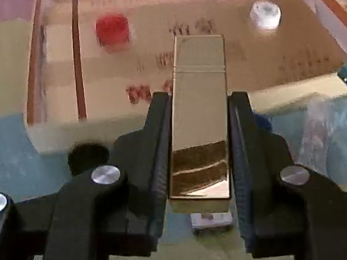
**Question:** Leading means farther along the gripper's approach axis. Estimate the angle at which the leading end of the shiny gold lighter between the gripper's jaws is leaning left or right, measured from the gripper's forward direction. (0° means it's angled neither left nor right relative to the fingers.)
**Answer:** 1° right

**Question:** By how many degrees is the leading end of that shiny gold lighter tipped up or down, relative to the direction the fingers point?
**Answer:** 36° up

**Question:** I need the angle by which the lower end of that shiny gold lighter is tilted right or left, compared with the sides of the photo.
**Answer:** 1° left

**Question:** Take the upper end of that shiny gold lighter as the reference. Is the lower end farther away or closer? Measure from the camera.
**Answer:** closer

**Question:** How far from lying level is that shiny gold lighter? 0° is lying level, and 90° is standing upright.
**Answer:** 17°

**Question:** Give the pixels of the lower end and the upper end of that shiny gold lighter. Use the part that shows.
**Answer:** (198, 225) and (200, 34)

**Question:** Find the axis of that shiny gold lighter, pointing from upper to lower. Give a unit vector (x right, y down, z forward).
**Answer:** x=-0.04, y=0.94, z=-0.34

